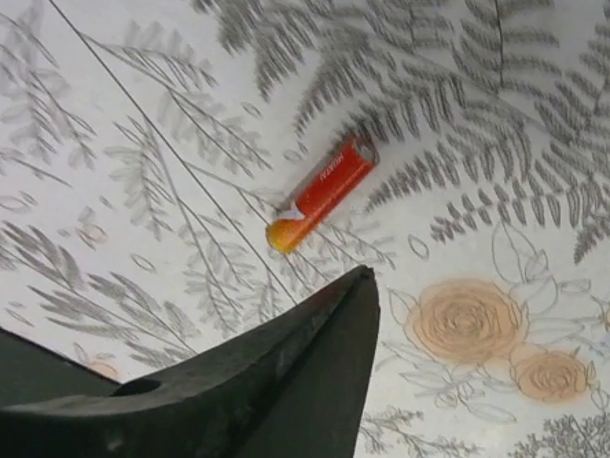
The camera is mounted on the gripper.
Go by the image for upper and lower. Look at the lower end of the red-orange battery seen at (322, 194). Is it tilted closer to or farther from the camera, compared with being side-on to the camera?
farther
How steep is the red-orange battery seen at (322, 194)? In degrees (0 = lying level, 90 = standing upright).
2 deg
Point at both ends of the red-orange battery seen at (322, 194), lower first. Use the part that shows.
(273, 247) and (371, 142)
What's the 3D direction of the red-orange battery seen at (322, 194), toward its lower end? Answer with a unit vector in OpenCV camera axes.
(-0.54, 0.59, 0.60)
